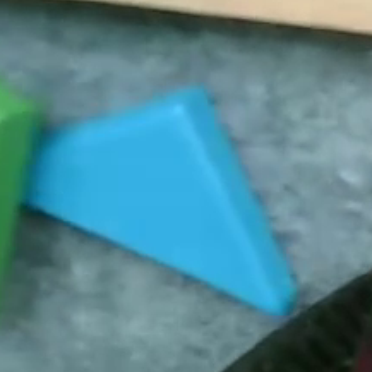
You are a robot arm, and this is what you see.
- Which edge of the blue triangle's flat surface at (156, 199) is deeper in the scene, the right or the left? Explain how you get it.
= Normal (right, down, forward): x=-0.35, y=0.44, z=-0.83
Result: the left edge
